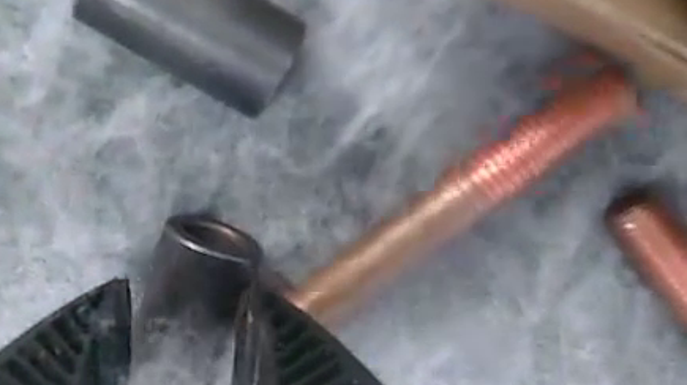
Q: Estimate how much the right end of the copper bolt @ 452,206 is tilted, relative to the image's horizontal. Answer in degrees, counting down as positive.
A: -36
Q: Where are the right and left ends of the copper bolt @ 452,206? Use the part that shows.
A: 627,80 and 301,315
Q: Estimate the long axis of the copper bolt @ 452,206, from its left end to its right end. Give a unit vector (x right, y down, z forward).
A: x=0.79, y=-0.61, z=-0.04
